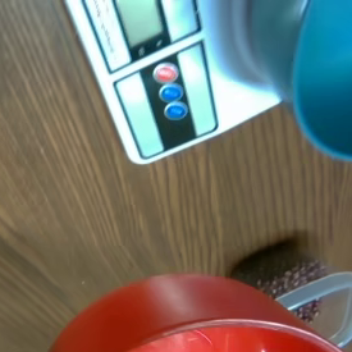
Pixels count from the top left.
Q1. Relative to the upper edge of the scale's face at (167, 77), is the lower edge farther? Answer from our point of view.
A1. Yep

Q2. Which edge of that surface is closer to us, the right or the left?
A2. Left

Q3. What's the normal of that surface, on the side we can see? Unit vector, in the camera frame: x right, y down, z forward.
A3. (0.33, 0.63, -0.70)

